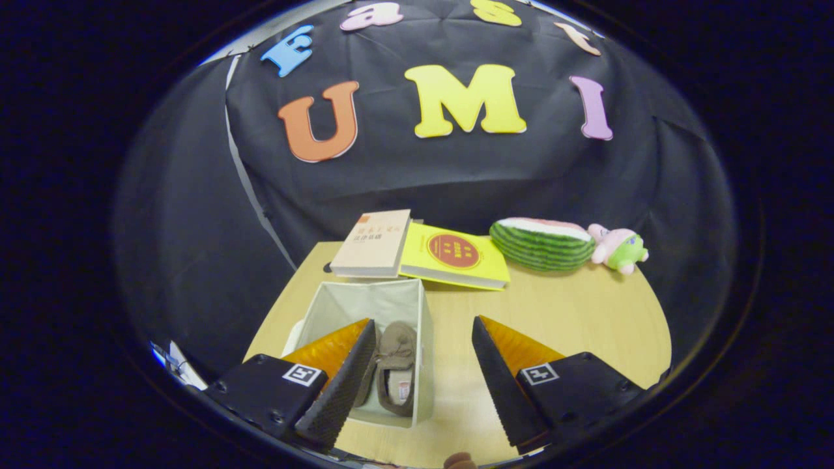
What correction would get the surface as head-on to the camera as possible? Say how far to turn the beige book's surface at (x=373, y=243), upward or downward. Turn it 55° down.
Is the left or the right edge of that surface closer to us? Right.
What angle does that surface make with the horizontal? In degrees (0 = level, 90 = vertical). 1°.
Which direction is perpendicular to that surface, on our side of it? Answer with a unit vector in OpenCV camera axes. [-0.15, -0.82, -0.55]
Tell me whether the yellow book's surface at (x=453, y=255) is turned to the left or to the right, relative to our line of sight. Right.
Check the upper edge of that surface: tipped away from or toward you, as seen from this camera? Away.
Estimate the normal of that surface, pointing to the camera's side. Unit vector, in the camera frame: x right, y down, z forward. [0.22, -0.79, -0.57]
